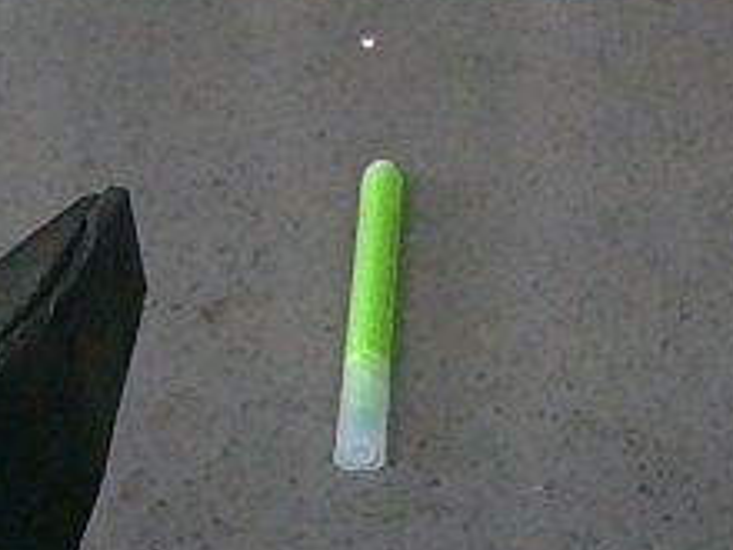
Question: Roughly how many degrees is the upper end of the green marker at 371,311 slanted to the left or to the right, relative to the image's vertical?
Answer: 4° to the right

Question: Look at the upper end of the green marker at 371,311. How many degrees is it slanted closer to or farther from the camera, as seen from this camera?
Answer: 41° farther from the camera

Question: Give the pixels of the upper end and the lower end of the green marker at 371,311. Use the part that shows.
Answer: 382,161 and 359,469

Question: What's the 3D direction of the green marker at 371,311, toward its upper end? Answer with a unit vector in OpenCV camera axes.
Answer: [0.05, -0.74, 0.67]

